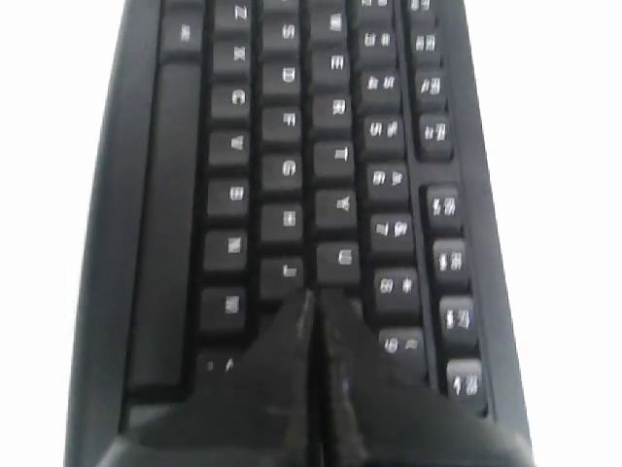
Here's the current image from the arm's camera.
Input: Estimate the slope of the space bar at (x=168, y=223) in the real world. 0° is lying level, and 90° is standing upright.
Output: 0 degrees.
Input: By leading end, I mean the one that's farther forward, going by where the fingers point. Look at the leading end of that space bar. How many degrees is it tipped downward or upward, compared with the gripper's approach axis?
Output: Up by 51 degrees.
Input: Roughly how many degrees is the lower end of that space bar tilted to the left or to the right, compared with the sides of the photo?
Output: Left by 4 degrees.
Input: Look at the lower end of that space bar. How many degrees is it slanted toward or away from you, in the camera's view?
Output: Toward by 19 degrees.
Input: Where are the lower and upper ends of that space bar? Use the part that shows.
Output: (x=155, y=390) and (x=179, y=62)
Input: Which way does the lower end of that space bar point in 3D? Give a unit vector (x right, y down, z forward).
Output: [0.02, 0.96, -0.28]
